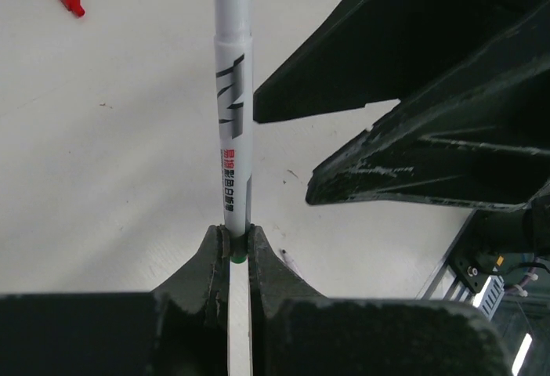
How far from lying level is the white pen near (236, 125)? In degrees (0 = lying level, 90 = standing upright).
48°

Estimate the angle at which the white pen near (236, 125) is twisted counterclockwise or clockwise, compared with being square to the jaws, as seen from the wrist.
0°

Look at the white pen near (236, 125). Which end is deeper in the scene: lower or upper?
the lower end

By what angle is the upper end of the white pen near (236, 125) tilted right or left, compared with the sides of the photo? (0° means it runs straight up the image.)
1° left

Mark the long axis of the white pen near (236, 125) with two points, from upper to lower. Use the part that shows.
(234, 0) and (238, 237)

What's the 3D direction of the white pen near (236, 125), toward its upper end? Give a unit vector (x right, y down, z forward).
[0.06, -0.75, -0.66]

